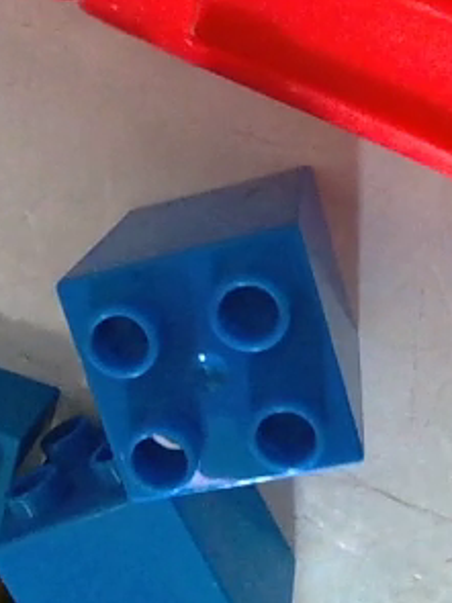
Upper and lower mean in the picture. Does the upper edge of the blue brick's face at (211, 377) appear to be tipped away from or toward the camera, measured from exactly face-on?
toward
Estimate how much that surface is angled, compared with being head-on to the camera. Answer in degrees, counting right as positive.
-10
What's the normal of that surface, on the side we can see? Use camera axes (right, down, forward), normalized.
x=-0.14, y=0.30, z=-0.94
